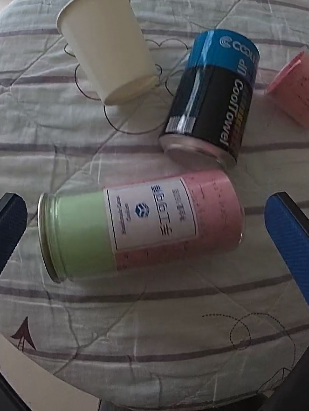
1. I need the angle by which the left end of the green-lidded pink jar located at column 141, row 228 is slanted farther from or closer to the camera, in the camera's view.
5 degrees closer
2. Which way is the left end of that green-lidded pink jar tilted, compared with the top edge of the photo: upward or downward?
down
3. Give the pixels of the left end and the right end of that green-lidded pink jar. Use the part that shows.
column 39, row 242 and column 241, row 203
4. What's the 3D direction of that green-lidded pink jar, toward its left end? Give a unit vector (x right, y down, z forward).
(-0.97, 0.20, -0.13)
